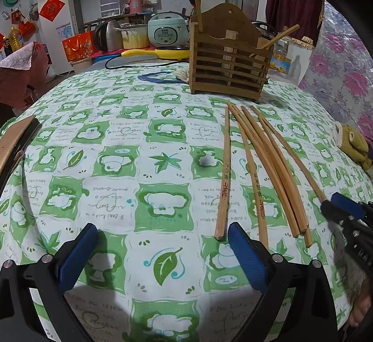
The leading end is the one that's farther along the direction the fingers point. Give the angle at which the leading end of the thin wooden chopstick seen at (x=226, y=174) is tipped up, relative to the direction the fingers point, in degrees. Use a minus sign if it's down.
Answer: 37
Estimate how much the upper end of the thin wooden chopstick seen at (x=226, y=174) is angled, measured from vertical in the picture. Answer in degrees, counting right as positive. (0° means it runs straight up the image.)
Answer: 3
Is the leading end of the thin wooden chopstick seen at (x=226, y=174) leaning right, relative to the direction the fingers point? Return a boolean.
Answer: true
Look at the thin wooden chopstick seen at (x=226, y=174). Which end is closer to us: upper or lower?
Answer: lower
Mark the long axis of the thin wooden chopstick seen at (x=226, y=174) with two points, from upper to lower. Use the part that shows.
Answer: (x=226, y=108) and (x=218, y=240)
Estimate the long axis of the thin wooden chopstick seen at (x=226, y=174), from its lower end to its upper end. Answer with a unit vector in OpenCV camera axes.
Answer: [0.21, -0.72, 0.66]
